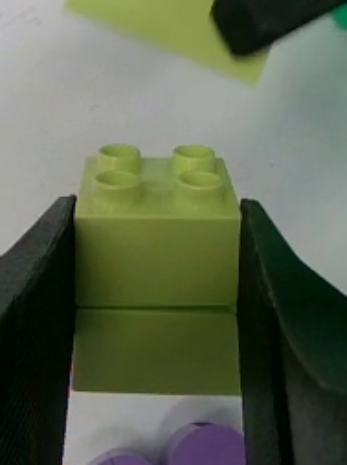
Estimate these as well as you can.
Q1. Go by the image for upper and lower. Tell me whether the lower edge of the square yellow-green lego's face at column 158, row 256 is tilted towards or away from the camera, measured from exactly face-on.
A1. away

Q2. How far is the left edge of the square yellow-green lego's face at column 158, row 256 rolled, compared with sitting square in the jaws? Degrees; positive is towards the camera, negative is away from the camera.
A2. 3

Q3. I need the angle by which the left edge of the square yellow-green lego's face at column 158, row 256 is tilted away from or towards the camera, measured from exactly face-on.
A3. towards by 1 degree

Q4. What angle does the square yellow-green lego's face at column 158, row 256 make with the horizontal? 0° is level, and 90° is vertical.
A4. 36 degrees

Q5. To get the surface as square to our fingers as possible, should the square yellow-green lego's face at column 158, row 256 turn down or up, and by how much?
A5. turn it down by 35 degrees

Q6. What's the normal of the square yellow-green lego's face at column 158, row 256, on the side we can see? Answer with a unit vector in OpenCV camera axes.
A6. (0.03, 0.40, -0.91)

